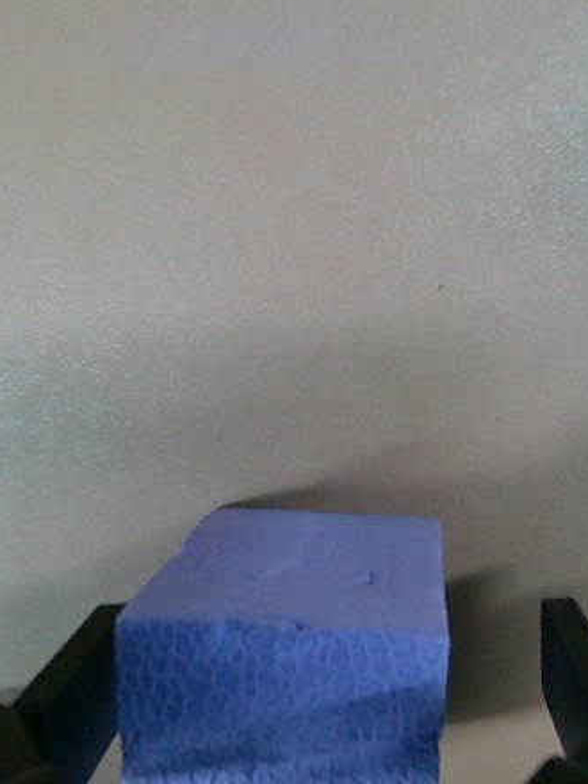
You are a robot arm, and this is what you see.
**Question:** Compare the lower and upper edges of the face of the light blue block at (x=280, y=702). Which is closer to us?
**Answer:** the upper edge

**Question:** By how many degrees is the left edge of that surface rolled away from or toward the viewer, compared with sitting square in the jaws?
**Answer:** away from the viewer by 2°

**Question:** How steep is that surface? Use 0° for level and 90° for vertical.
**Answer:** 3°

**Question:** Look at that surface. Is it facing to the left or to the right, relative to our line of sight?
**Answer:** to the left

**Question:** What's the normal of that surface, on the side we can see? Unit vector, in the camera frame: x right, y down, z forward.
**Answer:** [-0.15, 0.14, -0.98]

